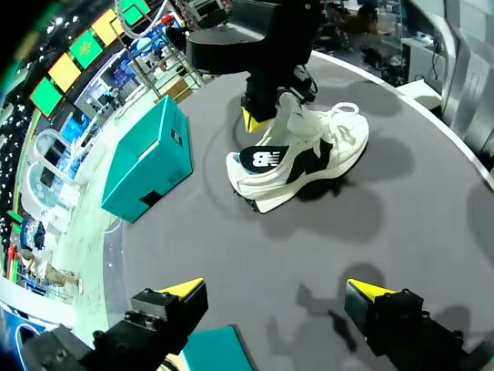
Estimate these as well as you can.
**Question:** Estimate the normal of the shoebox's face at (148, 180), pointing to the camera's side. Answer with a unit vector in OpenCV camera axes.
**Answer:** [0.33, 0.69, -0.64]

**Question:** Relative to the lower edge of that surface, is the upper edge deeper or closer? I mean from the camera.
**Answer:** Closer

